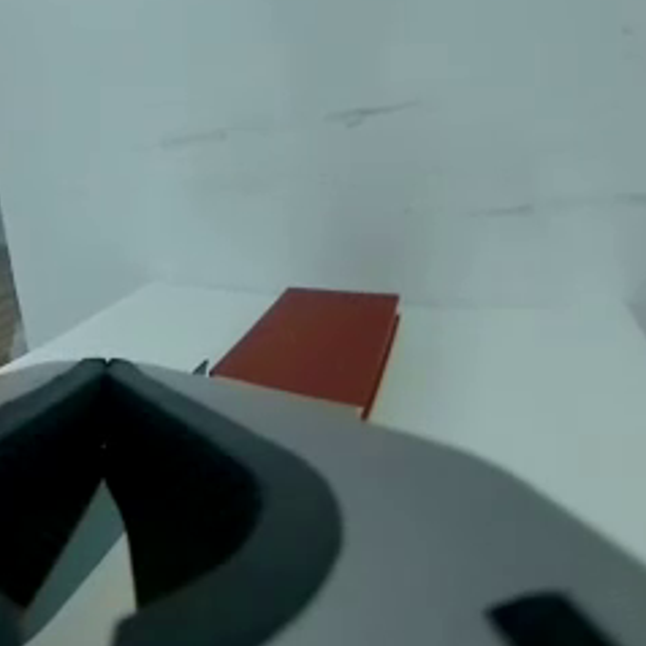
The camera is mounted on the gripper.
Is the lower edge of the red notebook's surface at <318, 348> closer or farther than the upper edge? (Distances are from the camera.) closer
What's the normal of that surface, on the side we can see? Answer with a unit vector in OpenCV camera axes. [-0.04, -0.88, -0.47]
